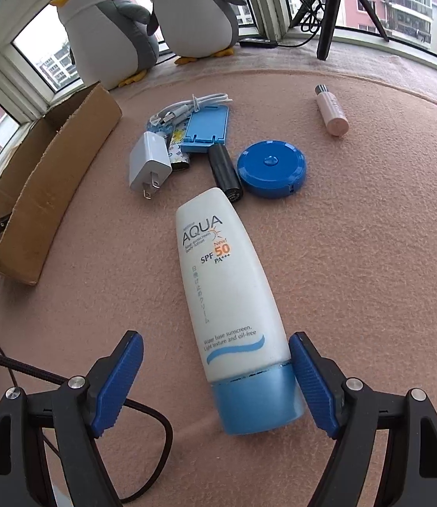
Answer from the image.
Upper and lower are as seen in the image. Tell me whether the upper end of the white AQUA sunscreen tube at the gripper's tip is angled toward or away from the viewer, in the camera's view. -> Away from the viewer.
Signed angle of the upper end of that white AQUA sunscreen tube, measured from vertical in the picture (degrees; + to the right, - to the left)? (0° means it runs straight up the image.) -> -16
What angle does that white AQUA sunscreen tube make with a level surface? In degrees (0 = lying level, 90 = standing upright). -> 3°.
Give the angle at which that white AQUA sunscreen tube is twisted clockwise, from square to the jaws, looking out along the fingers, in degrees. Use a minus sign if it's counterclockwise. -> -19
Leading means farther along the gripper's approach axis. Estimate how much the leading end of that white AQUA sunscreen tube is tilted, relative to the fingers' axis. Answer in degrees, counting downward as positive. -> -47
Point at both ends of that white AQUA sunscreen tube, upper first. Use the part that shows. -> (197, 192) and (266, 430)
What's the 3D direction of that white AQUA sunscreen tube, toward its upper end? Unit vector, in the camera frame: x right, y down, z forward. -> [-0.25, -0.83, 0.51]
